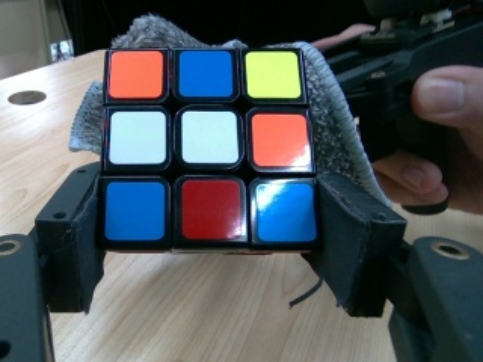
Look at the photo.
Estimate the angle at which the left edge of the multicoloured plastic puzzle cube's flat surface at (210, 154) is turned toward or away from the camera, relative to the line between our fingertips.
Away by 1 degree.
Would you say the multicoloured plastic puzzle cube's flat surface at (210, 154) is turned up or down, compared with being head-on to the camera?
Up.
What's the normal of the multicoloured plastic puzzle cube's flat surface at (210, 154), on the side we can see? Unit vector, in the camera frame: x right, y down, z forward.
x=0.20, y=-0.23, z=-0.95
